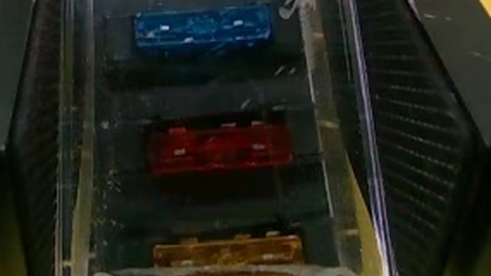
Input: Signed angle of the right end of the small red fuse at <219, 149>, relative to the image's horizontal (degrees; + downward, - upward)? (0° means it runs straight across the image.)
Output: -6
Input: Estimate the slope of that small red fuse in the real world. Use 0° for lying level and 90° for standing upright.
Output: 2 degrees.
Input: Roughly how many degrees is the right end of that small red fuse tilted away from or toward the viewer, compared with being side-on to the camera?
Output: 7 degrees away.
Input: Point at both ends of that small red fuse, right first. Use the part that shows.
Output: <289, 141> and <149, 156>
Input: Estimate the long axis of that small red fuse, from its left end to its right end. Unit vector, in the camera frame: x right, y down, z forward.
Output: [0.98, -0.12, 0.16]
